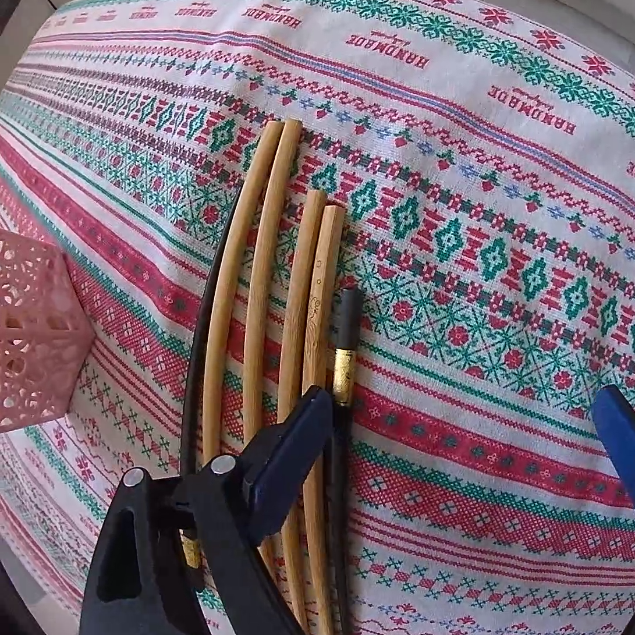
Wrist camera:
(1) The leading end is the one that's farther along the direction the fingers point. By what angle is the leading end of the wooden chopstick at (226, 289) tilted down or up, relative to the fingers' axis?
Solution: Up by 70°
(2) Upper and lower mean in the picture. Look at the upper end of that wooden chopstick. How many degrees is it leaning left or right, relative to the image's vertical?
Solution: Right by 11°
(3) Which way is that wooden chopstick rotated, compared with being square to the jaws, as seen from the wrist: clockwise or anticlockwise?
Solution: Clockwise
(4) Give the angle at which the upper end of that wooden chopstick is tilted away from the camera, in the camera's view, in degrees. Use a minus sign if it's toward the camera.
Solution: -2
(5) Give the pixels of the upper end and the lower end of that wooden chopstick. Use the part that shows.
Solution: (277, 120) and (212, 464)
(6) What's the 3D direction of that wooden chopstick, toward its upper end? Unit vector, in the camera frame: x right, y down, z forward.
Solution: x=0.19, y=-0.98, z=-0.05
